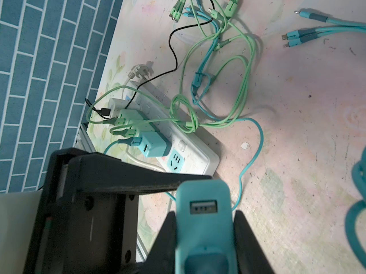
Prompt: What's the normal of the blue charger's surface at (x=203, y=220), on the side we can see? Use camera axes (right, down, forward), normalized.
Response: [-0.09, -0.26, -0.96]

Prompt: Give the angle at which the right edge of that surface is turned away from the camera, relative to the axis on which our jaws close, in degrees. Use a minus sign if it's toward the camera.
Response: 0

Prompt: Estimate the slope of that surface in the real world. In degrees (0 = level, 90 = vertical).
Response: 43°

